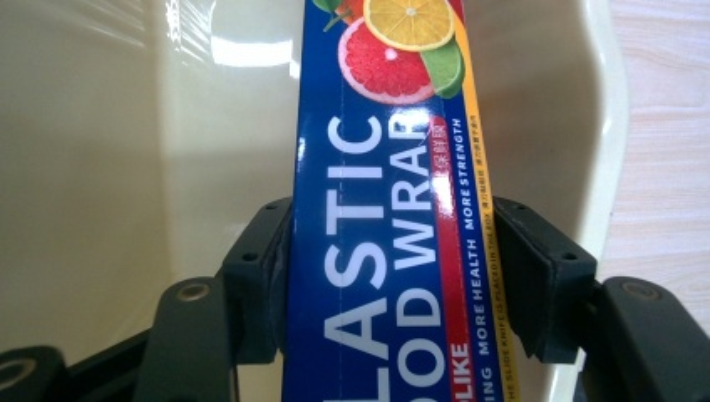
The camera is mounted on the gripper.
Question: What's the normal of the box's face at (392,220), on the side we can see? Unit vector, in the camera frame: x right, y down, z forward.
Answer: x=0.06, y=-0.26, z=-0.96

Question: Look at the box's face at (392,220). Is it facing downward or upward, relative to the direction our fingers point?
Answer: Up.

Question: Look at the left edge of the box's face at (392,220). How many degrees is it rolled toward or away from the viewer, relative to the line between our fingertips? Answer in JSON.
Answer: {"direction": "toward", "degrees": 4}

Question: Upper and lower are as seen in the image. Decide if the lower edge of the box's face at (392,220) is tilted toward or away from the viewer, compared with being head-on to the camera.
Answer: Toward.

